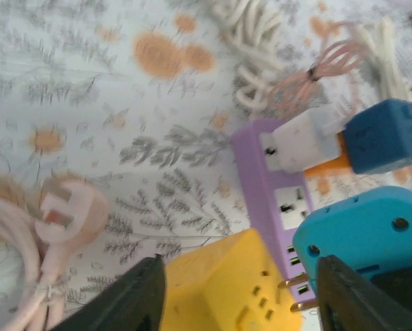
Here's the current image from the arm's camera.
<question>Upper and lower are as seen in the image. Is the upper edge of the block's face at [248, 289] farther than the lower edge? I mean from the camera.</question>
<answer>yes</answer>
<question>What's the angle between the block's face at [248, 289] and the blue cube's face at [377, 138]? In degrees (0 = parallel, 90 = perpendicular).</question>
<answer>68°</answer>
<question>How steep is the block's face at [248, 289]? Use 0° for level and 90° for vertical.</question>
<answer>22°</answer>
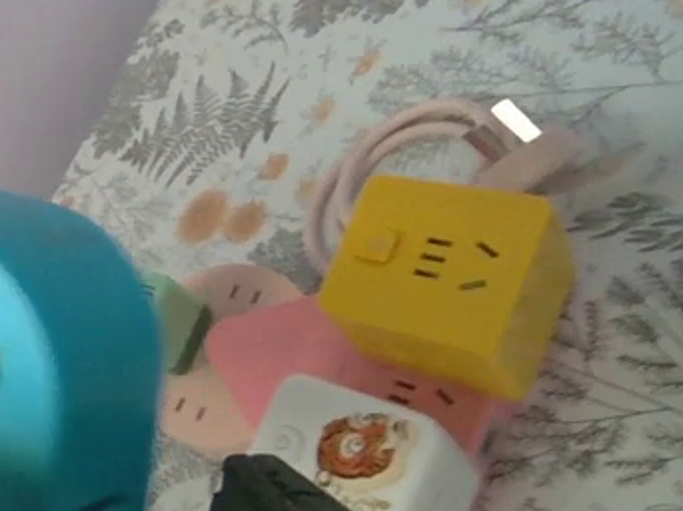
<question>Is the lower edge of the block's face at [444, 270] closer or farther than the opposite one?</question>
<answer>closer</answer>
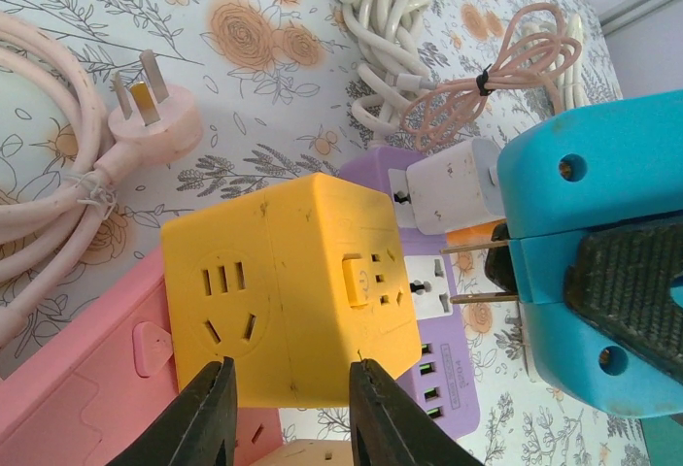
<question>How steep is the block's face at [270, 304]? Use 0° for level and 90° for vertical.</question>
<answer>67°</answer>
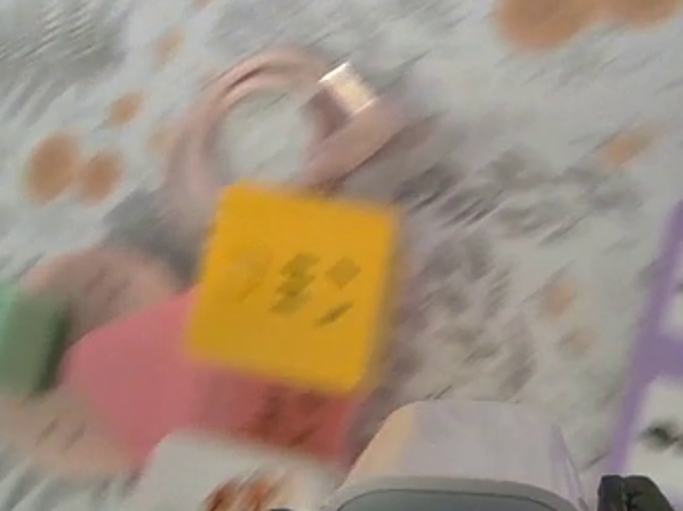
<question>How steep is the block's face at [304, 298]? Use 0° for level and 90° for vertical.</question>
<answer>24°</answer>
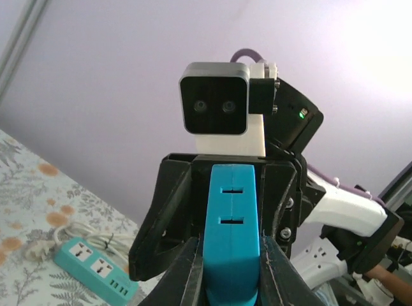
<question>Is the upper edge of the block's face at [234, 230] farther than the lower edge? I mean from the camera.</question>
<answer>yes</answer>
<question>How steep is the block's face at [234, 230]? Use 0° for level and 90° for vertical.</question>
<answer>40°</answer>
